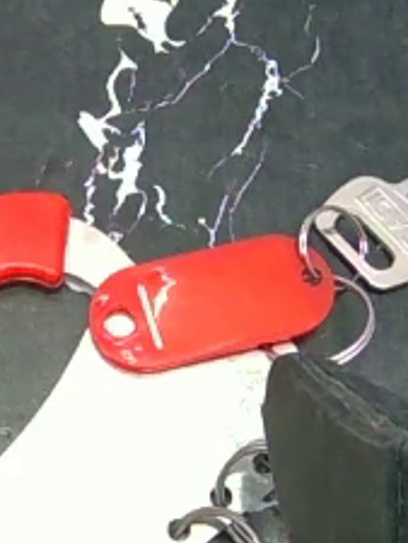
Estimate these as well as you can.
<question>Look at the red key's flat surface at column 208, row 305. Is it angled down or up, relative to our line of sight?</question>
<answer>up</answer>
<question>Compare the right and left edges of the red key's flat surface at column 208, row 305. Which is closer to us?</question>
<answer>left</answer>
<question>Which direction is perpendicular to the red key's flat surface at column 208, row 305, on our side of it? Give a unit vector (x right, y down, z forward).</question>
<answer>[0.13, -0.35, -0.93]</answer>
